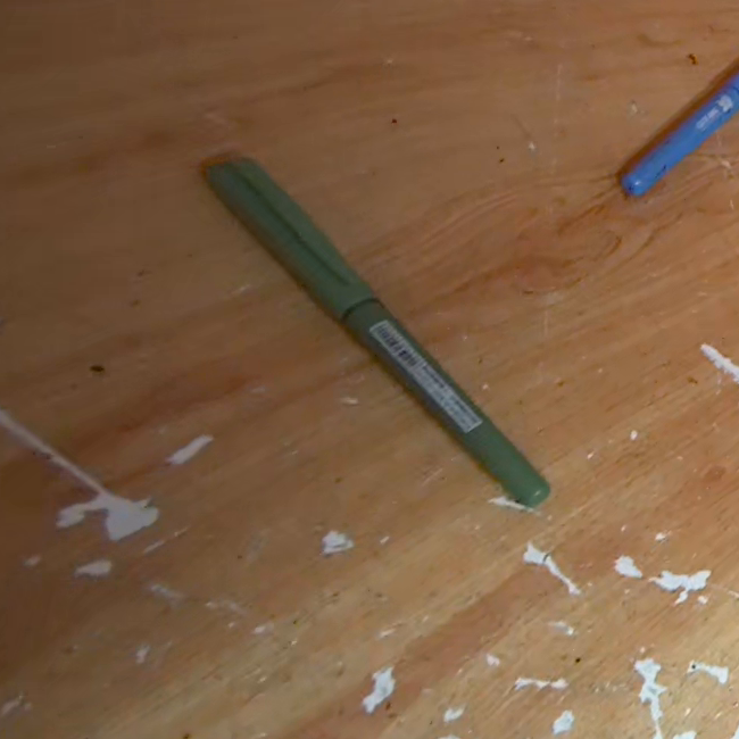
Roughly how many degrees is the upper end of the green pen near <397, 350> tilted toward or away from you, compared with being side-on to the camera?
19° away
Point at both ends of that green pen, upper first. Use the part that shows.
<220, 159> and <540, 504>
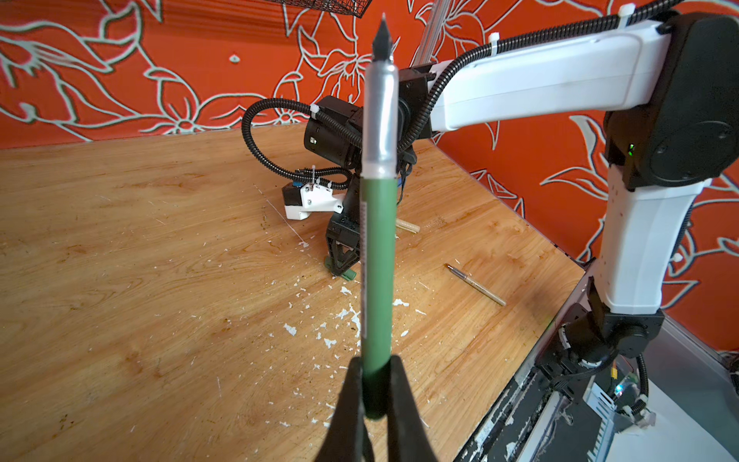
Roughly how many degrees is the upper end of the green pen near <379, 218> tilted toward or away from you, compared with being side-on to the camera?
10° toward
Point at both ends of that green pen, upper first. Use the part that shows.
<383, 15> and <376, 418>
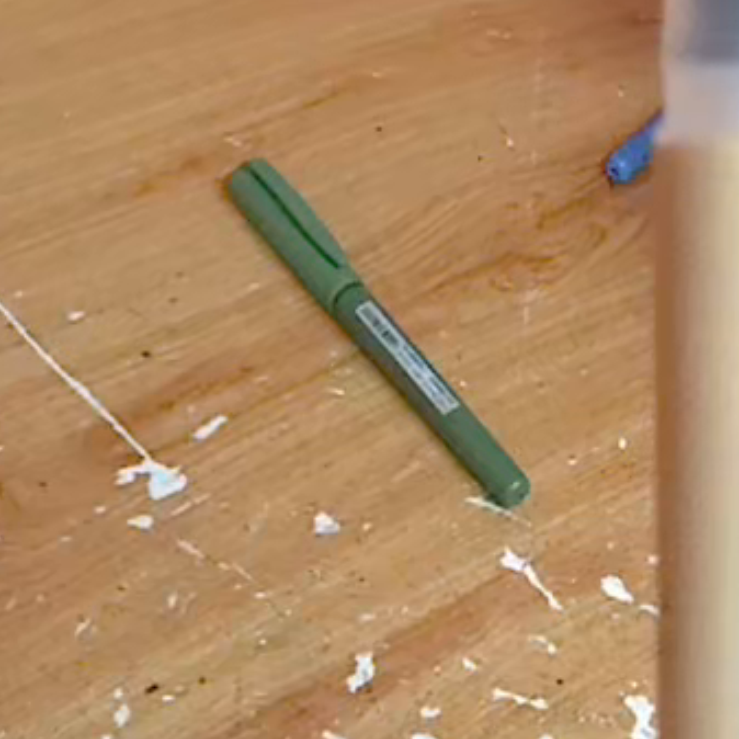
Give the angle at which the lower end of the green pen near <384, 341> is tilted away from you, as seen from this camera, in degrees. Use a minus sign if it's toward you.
-32
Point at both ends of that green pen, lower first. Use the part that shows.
<522, 504> and <238, 167>
